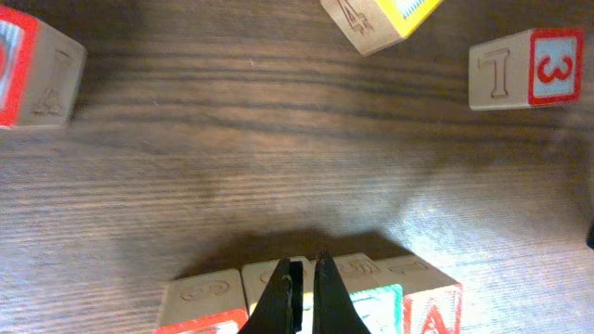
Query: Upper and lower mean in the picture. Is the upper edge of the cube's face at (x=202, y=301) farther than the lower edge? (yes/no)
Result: Yes
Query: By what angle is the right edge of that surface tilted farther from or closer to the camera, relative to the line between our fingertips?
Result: 4 degrees closer
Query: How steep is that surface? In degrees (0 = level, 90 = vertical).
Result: 87 degrees
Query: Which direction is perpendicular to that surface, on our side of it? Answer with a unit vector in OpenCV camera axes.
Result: x=-0.06, y=-0.98, z=-0.21
